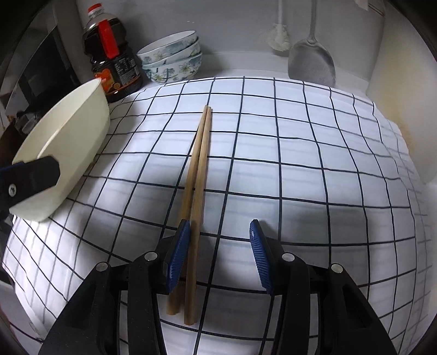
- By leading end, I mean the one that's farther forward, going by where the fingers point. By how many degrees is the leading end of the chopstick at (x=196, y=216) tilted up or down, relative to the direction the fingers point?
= up by 44 degrees
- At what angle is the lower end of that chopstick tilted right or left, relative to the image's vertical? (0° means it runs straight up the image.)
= left by 6 degrees
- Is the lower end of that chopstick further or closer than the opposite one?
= closer
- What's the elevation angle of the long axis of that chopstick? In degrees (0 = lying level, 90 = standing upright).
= 0 degrees
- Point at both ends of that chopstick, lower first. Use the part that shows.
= (x=188, y=325) and (x=210, y=107)
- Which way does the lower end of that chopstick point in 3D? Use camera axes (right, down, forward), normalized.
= [-0.04, 0.83, -0.56]
